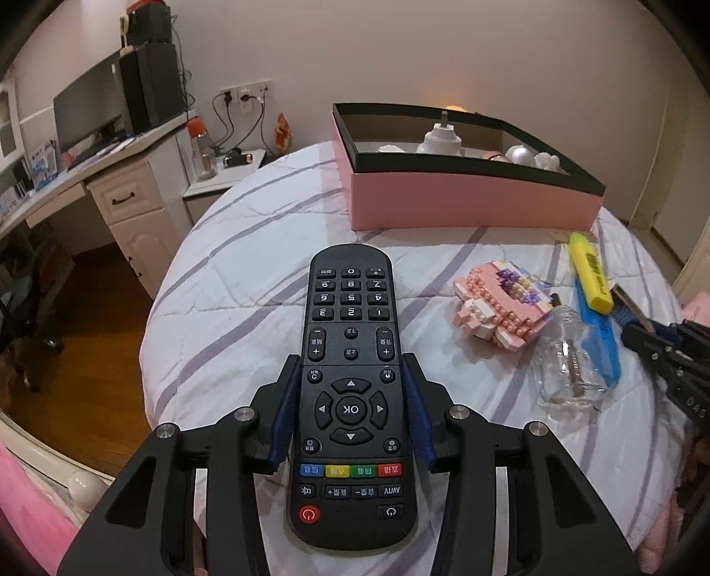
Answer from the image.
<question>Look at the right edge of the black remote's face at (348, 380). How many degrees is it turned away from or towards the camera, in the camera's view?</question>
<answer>0°</answer>
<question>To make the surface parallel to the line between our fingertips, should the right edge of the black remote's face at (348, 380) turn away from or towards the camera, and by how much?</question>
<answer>turn it 1° away from the camera</answer>
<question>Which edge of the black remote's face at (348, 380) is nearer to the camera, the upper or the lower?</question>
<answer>the lower edge</answer>
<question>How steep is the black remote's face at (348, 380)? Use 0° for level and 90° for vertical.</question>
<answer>1°</answer>
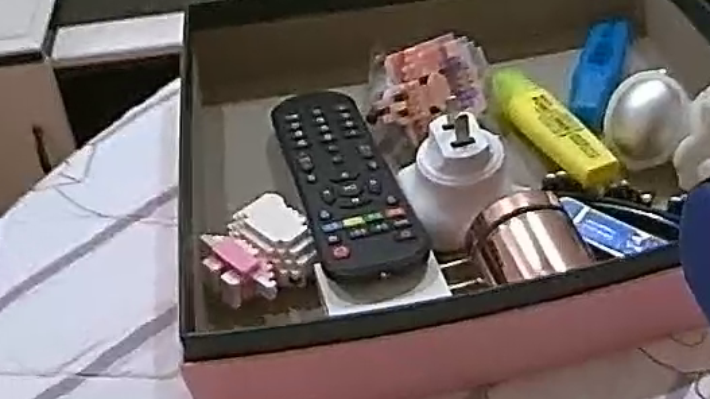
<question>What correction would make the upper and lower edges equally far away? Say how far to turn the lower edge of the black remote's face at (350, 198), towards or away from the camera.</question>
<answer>turn it 53° away from the camera</answer>
